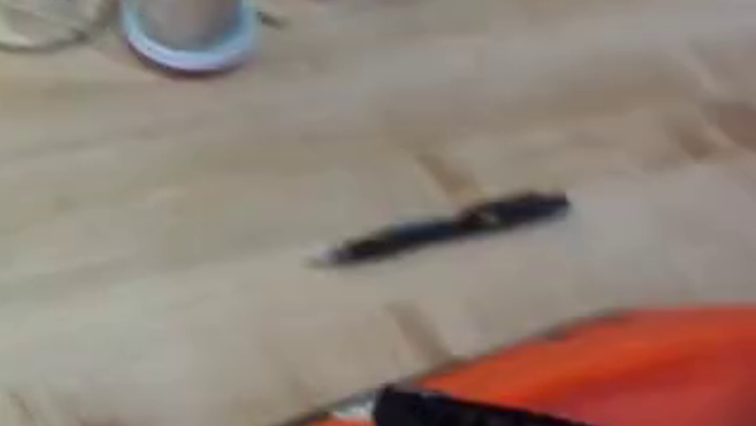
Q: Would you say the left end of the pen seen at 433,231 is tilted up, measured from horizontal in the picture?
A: no
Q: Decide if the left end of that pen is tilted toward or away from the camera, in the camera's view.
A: toward
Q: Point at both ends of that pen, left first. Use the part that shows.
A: 314,261 and 568,198
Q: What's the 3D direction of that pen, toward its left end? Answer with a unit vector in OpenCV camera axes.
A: [-0.81, 0.19, -0.55]
